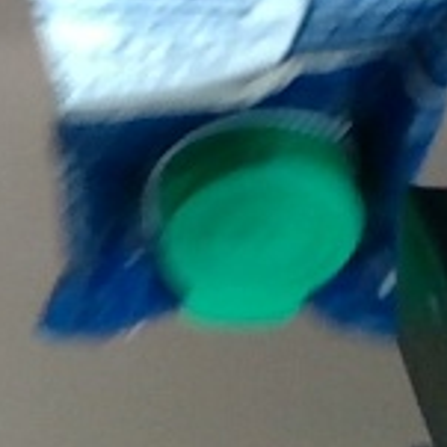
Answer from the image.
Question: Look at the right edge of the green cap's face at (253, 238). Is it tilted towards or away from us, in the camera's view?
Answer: away from us

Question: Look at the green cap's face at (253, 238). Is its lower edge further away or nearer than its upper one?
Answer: further away

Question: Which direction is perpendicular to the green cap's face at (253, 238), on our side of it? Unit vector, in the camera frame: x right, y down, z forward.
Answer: [0.10, 0.71, -0.70]

